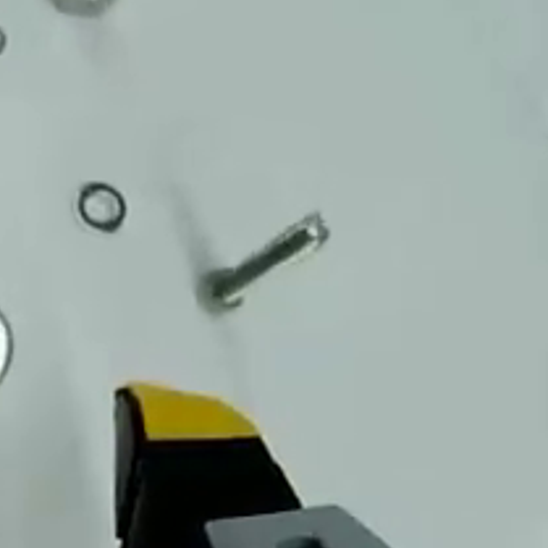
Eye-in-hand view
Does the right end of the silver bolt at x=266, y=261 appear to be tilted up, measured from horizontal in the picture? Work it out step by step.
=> Ends: right x=324, y=221; left x=206, y=299
Result: yes
